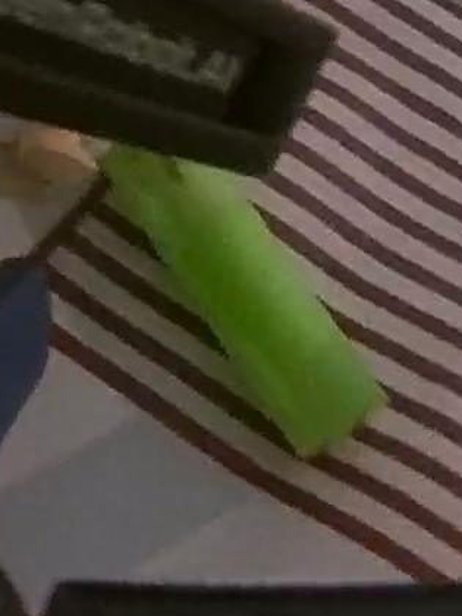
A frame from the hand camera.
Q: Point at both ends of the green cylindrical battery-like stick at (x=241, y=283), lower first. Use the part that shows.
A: (x=353, y=430) and (x=132, y=133)
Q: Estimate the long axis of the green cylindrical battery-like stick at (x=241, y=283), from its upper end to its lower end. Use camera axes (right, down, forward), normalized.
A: [0.57, 0.79, -0.21]
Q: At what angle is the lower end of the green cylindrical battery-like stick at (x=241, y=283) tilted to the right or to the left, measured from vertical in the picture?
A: 37° to the right.
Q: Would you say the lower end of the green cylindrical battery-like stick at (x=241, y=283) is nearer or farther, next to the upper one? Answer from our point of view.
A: Nearer.
